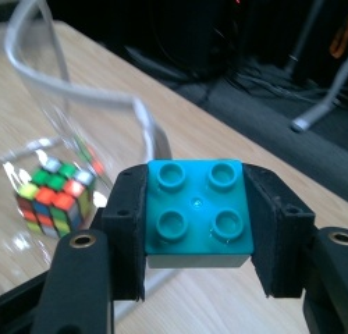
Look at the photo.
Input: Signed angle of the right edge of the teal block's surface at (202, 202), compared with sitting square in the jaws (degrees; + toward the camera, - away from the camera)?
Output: 0
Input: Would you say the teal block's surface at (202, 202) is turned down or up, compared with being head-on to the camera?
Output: Up.
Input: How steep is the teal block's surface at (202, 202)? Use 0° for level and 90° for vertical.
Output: 15°.
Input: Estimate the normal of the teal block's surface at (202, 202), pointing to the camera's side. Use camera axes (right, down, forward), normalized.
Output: x=0.01, y=-0.53, z=-0.85
